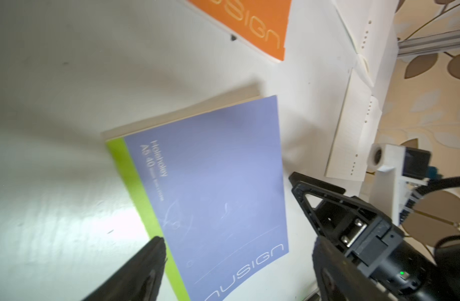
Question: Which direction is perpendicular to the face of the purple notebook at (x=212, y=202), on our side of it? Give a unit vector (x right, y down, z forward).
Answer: [0.58, 0.20, -0.79]

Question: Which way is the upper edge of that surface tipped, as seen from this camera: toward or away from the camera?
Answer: Toward.

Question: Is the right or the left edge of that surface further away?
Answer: Right.

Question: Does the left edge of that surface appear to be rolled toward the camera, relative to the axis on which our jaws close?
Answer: Yes.

